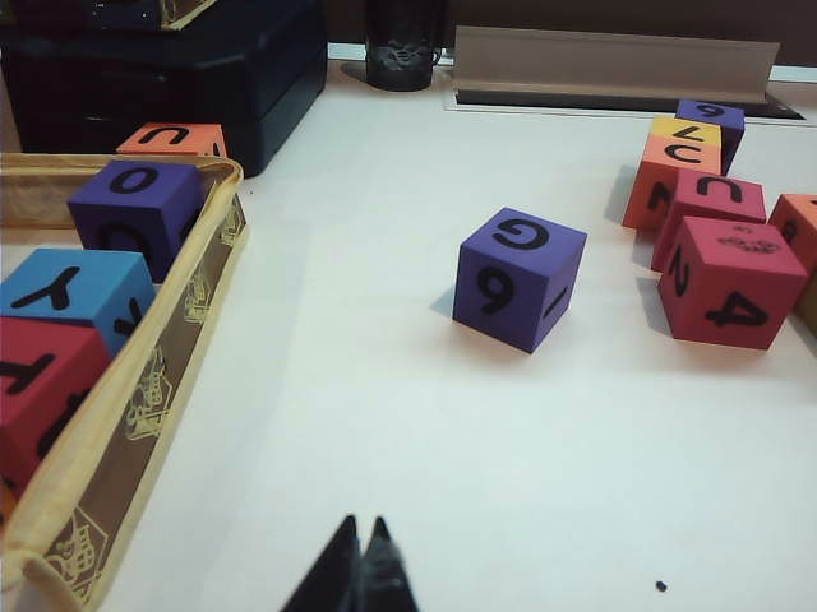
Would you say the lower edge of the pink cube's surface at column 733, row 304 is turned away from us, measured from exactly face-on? yep
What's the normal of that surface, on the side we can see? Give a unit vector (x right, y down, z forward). x=-0.16, y=0.59, z=-0.79
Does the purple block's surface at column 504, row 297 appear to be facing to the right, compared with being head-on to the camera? nope
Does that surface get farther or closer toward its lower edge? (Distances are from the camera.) farther
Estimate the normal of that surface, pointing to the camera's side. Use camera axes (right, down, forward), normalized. x=-0.55, y=0.49, z=-0.68
